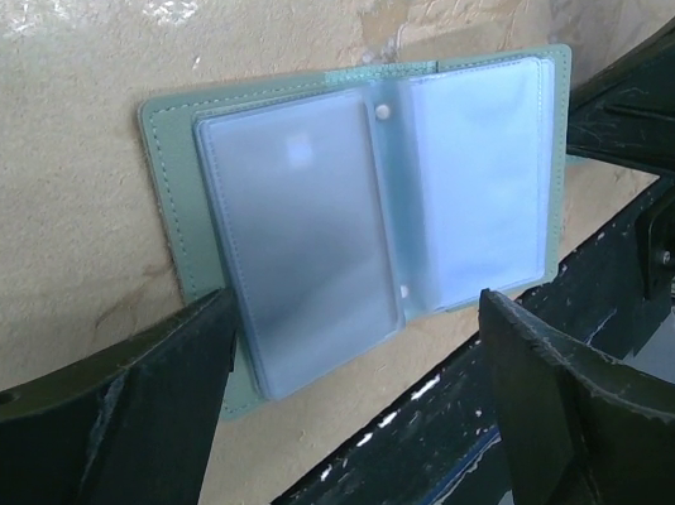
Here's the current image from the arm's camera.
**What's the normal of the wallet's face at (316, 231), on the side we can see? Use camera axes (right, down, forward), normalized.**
[0.56, 0.23, -0.80]

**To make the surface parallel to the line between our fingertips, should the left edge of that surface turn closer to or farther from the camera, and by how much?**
Turn it 38 degrees farther from the camera

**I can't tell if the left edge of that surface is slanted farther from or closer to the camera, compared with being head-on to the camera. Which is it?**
Closer to the camera

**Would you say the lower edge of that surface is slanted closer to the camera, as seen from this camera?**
No

